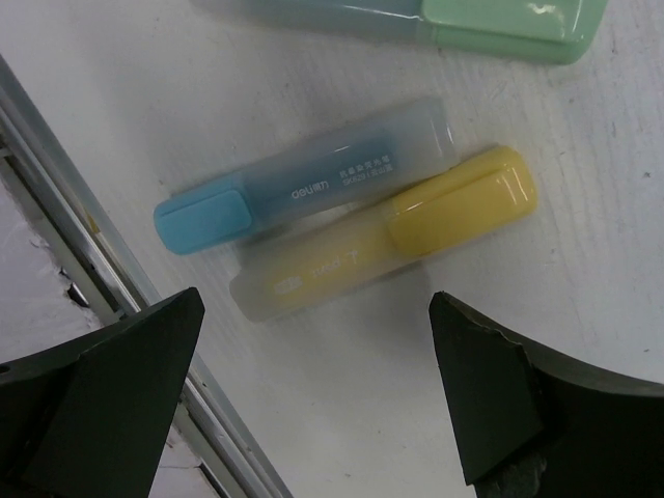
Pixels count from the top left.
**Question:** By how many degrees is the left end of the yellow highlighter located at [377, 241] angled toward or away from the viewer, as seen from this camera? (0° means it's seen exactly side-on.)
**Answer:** away from the viewer by 24°

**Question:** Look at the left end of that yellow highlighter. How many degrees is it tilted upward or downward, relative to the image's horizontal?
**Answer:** downward by 23°

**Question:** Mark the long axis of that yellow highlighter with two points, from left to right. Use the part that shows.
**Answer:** [235, 302] and [530, 175]

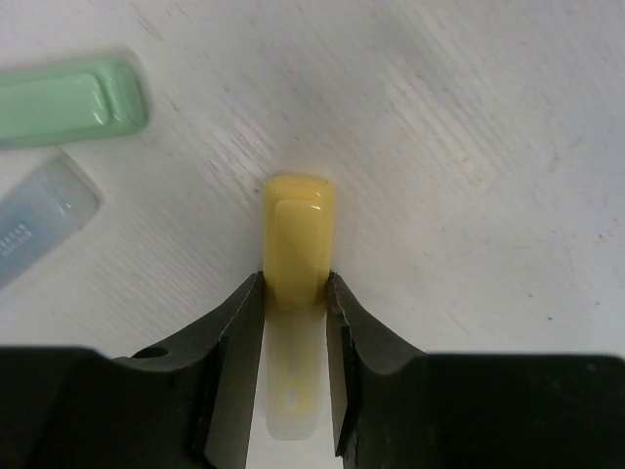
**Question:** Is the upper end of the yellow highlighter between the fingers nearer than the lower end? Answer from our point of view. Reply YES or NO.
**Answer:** YES

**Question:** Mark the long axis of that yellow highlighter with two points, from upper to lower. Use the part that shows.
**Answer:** [299, 174] and [291, 439]

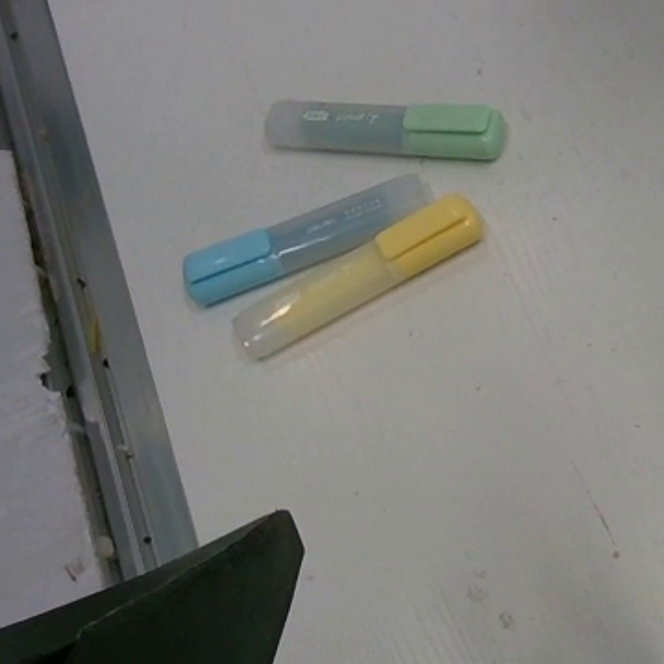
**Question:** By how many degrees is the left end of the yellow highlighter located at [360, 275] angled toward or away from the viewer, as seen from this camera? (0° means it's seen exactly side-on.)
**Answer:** away from the viewer by 6°

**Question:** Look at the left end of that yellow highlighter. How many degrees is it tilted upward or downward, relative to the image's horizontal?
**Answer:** downward by 30°

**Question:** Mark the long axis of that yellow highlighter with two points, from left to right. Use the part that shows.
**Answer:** [241, 343] and [476, 210]

